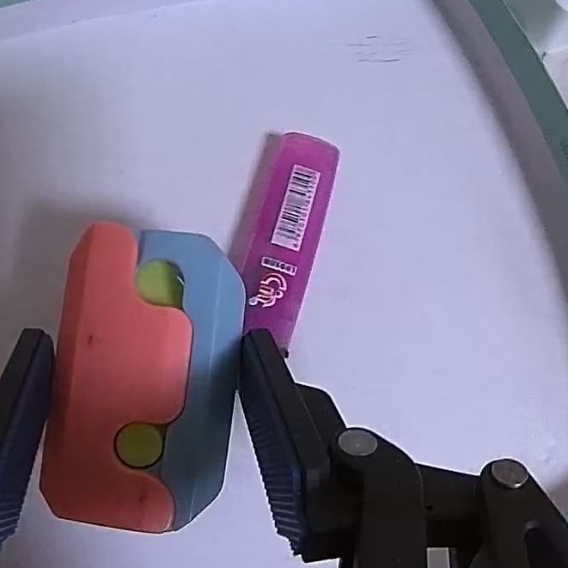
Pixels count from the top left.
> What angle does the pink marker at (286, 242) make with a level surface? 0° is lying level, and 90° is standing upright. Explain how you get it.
Ends: upper (310, 136); lower (257, 347)
Axis, lower to upper (right, down, forward): [0.23, -0.92, 0.32]
Up: [0.16, -0.26, -0.95]
Result: 2 degrees
